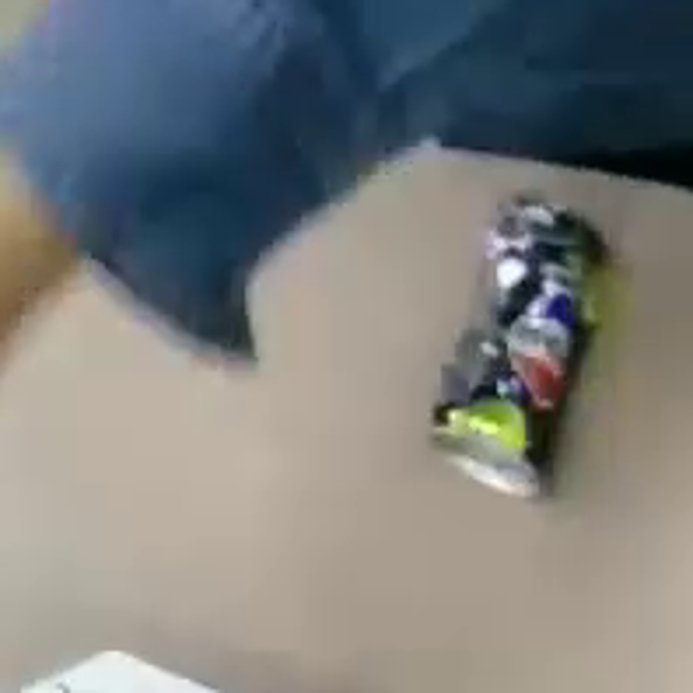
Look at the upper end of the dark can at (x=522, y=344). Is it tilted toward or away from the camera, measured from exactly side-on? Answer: Away.
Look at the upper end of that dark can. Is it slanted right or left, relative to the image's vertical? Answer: Right.
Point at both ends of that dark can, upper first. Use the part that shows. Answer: (x=558, y=205) and (x=479, y=481)
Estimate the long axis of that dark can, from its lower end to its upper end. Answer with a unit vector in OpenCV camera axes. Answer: x=0.34, y=-0.89, z=0.31
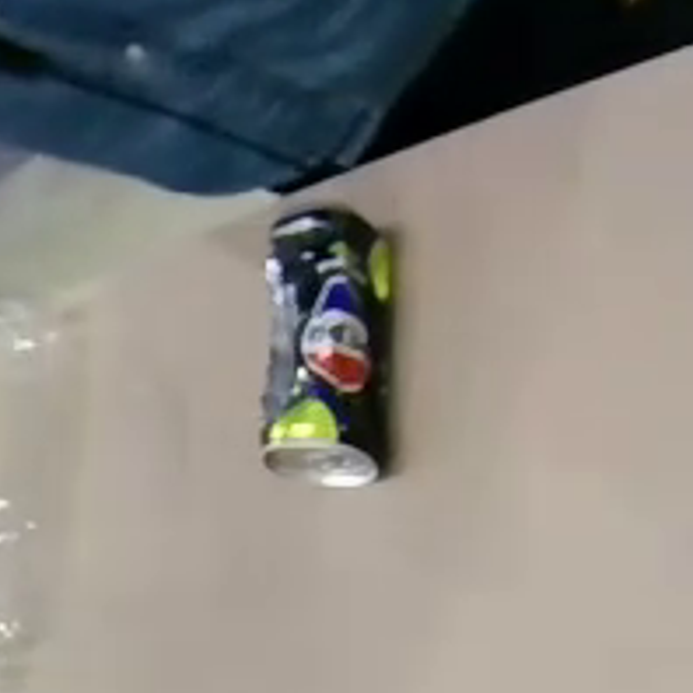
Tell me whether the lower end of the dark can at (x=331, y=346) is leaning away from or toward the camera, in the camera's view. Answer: Toward.
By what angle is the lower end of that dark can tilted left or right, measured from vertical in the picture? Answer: 1° left.
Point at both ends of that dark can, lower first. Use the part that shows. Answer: (x=327, y=485) and (x=329, y=208)
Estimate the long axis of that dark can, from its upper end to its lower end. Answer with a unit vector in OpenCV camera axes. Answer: x=-0.04, y=0.92, z=-0.39
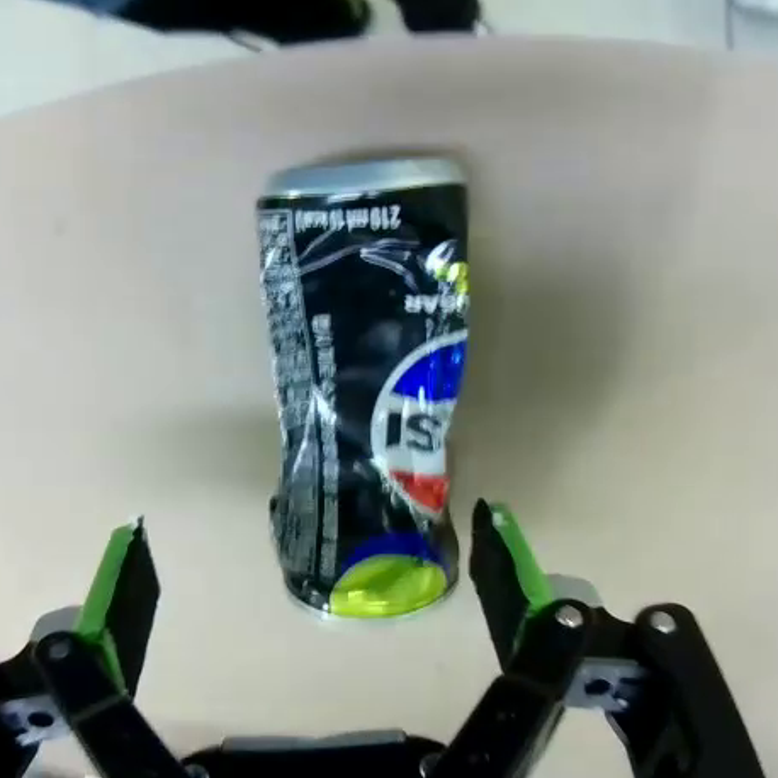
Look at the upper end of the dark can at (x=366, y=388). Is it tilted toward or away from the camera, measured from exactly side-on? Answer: Toward.
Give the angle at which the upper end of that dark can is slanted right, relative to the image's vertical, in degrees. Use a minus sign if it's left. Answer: -1
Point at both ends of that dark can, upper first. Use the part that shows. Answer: (x=359, y=159) and (x=365, y=617)
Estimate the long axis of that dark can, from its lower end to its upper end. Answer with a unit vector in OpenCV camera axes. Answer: x=0.00, y=-0.96, z=-0.26
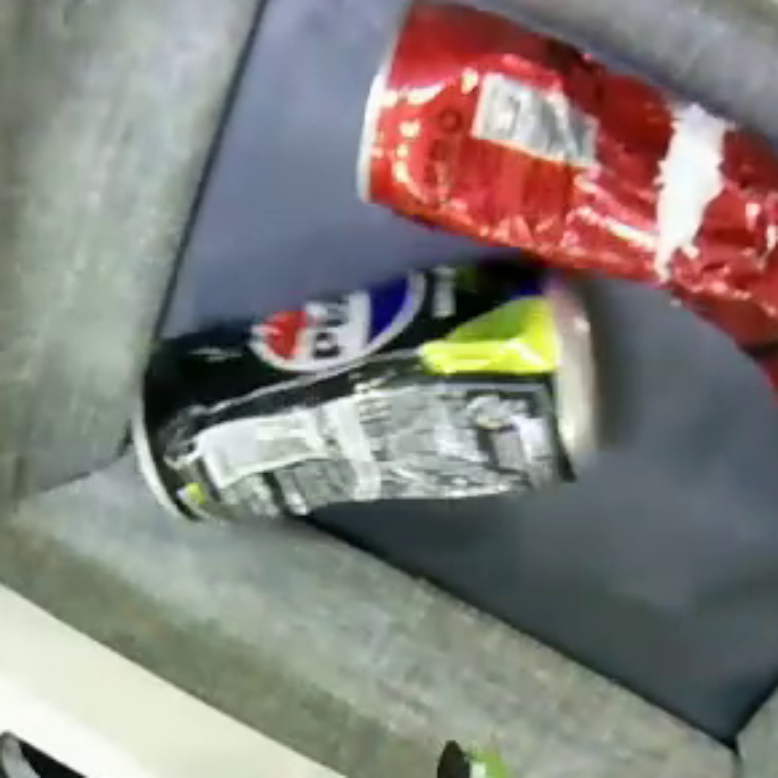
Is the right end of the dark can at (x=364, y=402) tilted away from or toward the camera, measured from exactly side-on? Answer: Toward.
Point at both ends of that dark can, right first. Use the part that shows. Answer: (x=593, y=359) and (x=135, y=450)
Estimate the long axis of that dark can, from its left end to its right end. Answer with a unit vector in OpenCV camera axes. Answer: x=0.91, y=-0.19, z=-0.38
